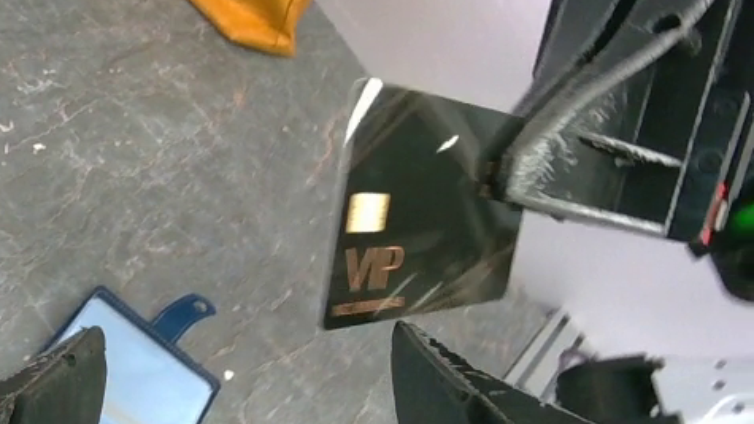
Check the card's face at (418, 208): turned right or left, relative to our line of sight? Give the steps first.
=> Normal (right, down, forward): (0.77, 0.15, -0.62)
Result: Right
